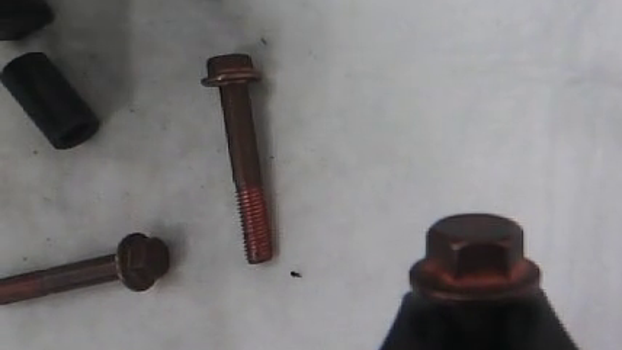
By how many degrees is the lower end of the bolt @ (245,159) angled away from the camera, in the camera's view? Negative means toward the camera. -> -2
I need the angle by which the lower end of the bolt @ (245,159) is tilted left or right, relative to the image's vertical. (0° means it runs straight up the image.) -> 9° right
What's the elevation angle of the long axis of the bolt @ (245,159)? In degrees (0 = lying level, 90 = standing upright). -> 2°
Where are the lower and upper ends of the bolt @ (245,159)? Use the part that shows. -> (262,262) and (227,55)
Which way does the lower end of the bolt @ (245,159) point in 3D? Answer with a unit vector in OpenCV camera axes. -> (0.17, 0.99, 0.00)
